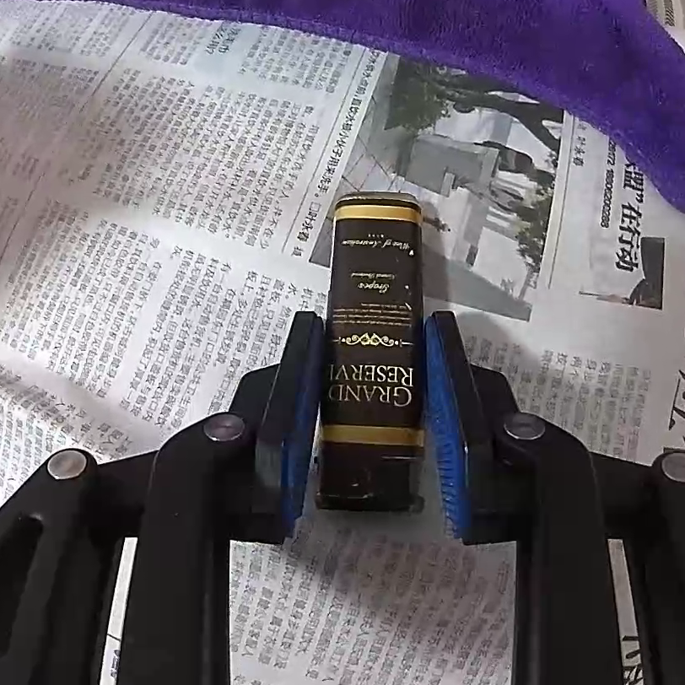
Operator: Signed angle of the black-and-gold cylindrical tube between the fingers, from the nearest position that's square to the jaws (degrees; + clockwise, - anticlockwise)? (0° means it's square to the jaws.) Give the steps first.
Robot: Ends: upper (381, 192); lower (365, 510)
Axis, lower to upper (right, down, forward): x=0.07, y=-0.97, z=0.23
Fingers: x=0.05, y=-0.51, z=0.86
Result: 4
